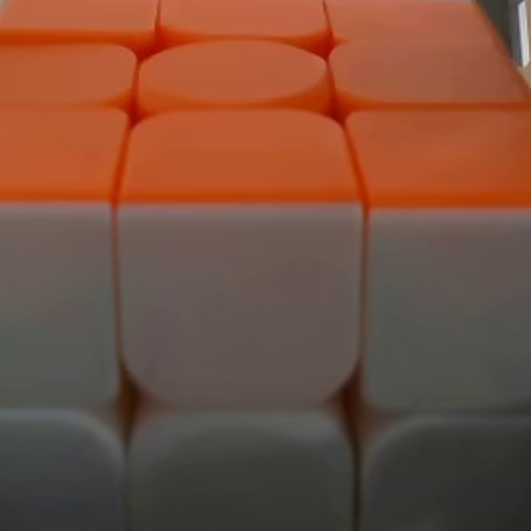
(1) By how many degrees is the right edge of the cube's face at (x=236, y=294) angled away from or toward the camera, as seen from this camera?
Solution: 3 degrees away from the camera
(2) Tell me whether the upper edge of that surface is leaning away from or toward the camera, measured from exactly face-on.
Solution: toward the camera
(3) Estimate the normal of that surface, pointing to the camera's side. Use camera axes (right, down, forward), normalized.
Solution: [0.07, 0.50, -0.87]
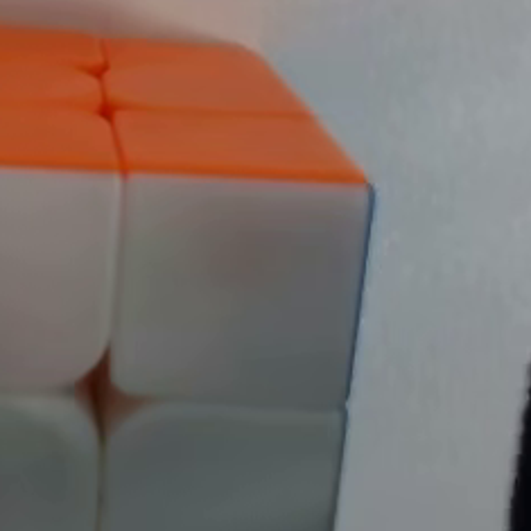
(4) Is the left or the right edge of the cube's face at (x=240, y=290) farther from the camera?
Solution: the right edge
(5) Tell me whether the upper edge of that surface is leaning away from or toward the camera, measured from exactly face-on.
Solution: toward the camera
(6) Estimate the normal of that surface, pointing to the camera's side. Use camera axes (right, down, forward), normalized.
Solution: [0.20, 0.27, -0.94]
